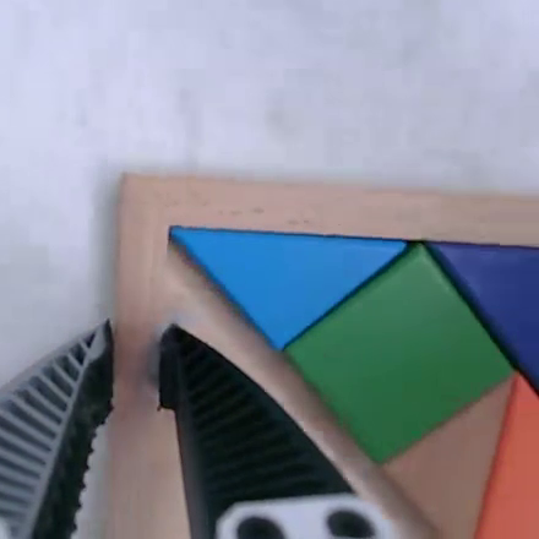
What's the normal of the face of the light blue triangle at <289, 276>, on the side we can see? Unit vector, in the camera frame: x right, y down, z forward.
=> (0.17, 0.20, -0.97)
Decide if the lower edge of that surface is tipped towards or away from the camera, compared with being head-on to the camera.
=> Away
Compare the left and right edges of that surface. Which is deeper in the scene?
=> Right
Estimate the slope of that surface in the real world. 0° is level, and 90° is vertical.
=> 5°
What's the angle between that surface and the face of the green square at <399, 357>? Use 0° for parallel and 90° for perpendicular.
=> 4°
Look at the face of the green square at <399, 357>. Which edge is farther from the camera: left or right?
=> Right
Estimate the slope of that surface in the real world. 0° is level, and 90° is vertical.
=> 1°
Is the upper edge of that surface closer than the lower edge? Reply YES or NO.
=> YES
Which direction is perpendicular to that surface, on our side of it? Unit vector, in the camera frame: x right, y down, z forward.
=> (0.20, 0.25, -0.95)
